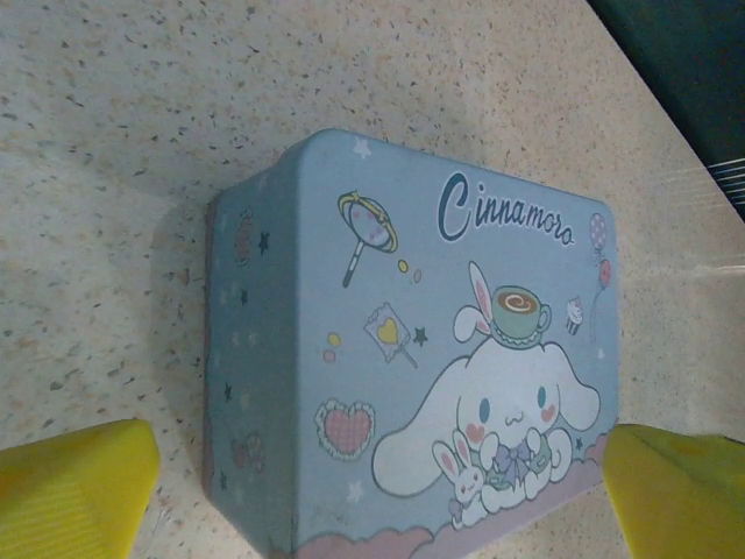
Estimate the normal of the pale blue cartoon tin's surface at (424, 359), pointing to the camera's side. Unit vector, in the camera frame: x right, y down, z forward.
[0.61, -0.03, -0.79]
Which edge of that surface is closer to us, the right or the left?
Left.
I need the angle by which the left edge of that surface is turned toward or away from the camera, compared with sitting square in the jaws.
Toward by 39 degrees.
